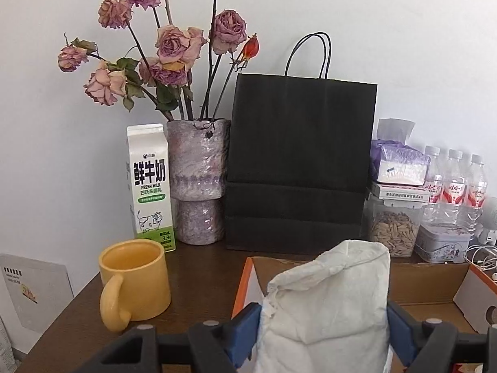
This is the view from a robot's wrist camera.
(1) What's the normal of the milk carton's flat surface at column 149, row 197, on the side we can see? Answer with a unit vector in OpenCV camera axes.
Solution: (0.48, 0.18, -0.86)
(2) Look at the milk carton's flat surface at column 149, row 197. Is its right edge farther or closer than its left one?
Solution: Farther.
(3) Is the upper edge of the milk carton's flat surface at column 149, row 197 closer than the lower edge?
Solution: Yes.
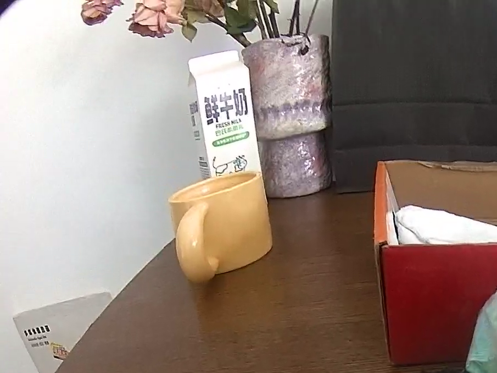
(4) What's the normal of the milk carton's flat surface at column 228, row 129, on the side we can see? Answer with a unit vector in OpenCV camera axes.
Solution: (0.32, 0.09, -0.94)
